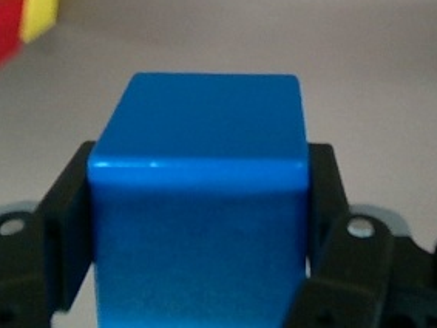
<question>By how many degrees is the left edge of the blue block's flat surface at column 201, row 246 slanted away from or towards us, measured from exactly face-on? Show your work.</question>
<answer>Normal (right, down, forward): [-0.09, 0.45, -0.89]
Result: 7° away from us.</answer>
